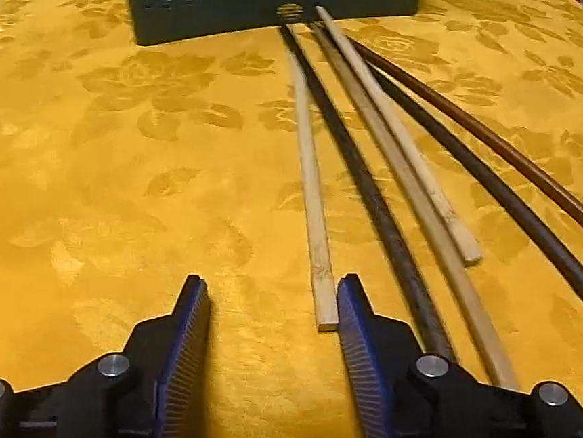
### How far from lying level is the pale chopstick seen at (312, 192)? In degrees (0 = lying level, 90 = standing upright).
0 degrees.

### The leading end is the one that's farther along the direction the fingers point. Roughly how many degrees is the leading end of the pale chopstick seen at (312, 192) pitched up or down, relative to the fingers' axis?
Up by 32 degrees.

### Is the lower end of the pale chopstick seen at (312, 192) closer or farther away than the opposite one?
Closer.

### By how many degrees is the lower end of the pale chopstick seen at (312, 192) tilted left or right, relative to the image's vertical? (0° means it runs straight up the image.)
Right by 7 degrees.

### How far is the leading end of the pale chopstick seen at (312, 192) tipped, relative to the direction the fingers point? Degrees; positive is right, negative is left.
-1

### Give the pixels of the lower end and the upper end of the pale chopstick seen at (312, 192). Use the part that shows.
(327, 332) and (295, 53)

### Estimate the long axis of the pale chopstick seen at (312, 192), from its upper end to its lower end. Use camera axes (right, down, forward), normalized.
x=0.05, y=0.78, z=-0.62

